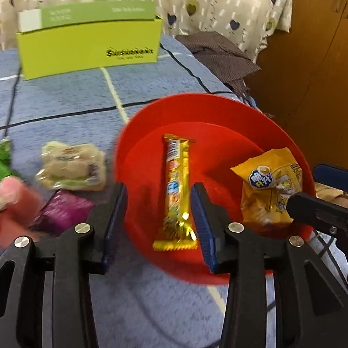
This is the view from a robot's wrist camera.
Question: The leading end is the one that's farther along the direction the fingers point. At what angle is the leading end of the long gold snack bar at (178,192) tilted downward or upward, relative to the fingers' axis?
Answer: up by 33°

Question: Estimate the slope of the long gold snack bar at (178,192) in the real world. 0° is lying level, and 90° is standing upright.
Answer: 1°

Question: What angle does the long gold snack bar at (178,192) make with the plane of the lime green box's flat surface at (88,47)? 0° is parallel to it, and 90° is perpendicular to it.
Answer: 64°

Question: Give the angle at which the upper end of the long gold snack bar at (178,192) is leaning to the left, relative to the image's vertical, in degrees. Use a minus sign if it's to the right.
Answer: 0

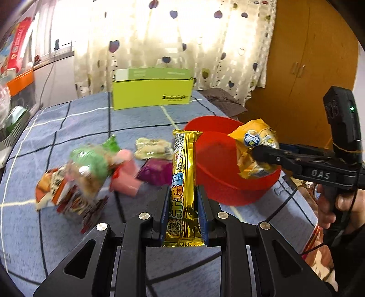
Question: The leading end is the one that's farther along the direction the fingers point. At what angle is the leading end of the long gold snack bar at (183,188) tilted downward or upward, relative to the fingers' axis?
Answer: up by 40°

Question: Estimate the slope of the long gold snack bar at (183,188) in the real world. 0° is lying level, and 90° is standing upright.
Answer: 12°

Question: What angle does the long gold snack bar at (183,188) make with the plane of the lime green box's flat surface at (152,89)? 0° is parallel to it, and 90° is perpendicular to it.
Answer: 64°

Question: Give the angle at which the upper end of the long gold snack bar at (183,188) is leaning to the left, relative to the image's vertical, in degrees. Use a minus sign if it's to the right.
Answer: -1

